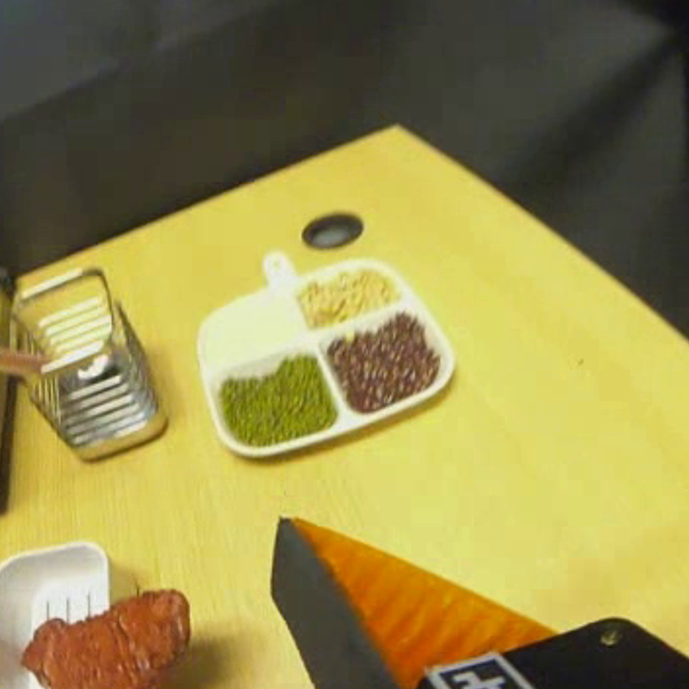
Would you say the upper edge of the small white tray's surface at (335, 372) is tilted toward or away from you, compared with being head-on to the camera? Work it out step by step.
Normal (right, down, forward): [-0.21, -0.62, -0.75]
Result: Away from me.
